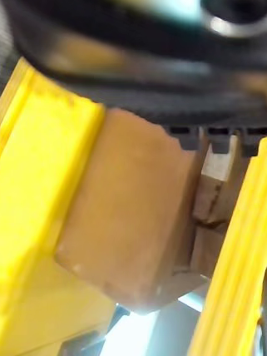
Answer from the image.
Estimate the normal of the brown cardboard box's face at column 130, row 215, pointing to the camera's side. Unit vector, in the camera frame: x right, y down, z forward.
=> (-0.67, -0.07, -0.74)
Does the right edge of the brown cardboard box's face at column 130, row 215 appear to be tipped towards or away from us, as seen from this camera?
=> towards
